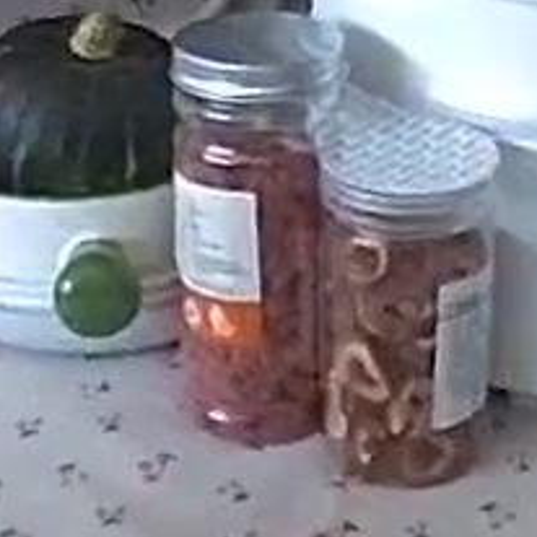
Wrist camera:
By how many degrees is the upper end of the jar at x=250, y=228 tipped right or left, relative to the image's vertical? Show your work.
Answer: Ends: upper x=256, y=13; lower x=245, y=444
Result: right by 1°
